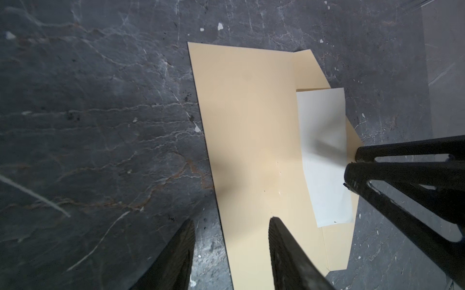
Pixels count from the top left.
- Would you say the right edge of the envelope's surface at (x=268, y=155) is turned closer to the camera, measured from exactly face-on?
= Nope
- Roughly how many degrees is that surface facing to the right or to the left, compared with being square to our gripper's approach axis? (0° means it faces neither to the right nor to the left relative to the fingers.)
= 32° to the right
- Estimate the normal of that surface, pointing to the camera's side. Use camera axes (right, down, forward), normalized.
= x=0.48, y=-0.03, z=-0.88
